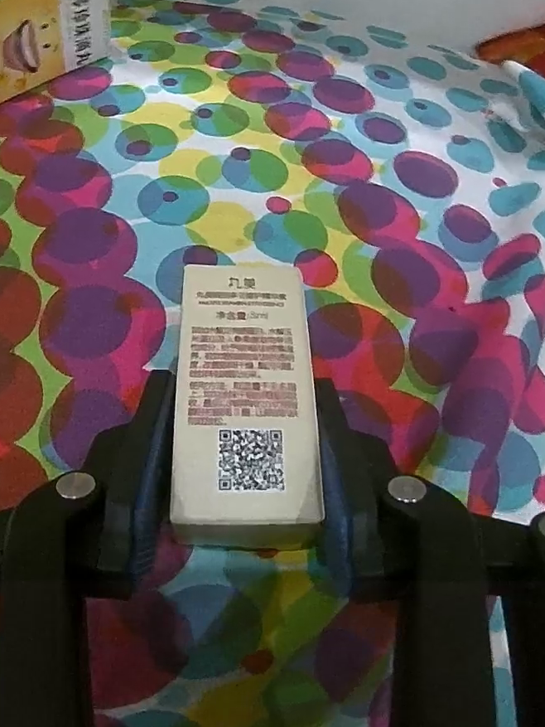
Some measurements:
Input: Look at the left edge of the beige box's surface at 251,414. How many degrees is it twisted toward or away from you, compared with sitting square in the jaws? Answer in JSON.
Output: {"direction": "toward", "degrees": 2}
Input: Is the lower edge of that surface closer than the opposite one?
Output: Yes.
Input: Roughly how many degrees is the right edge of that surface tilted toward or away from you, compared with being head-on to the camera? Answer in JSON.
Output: {"direction": "away", "degrees": 3}
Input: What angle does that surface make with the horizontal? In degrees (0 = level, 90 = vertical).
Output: 3 degrees.
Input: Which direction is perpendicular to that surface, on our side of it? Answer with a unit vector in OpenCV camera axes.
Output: [0.09, -0.45, -0.89]
